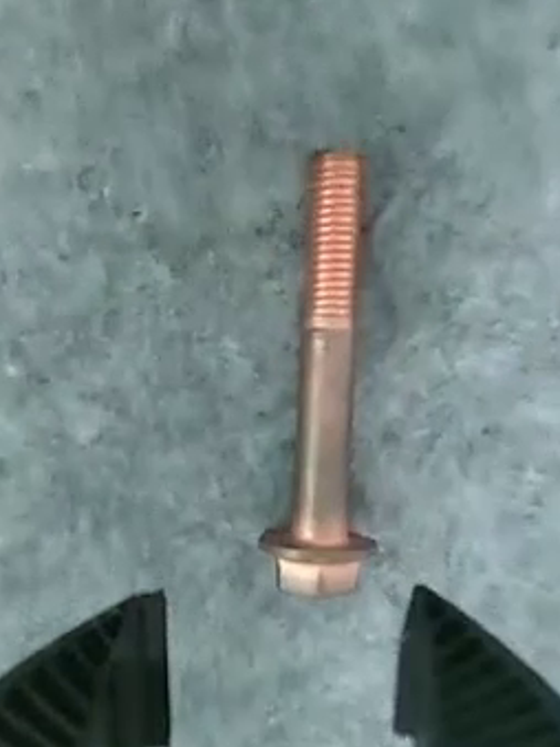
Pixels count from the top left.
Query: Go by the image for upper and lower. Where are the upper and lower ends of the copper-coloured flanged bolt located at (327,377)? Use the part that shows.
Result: (339,150) and (317,594)
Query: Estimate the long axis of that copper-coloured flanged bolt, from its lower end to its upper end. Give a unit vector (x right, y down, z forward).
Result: [0.04, -1.00, -0.07]
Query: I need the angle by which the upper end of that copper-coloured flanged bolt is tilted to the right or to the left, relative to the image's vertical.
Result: 3 degrees to the right
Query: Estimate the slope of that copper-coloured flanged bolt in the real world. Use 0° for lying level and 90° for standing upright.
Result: 2 degrees
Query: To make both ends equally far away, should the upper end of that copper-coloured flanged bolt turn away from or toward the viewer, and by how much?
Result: Turn it 4 degrees away from the viewer
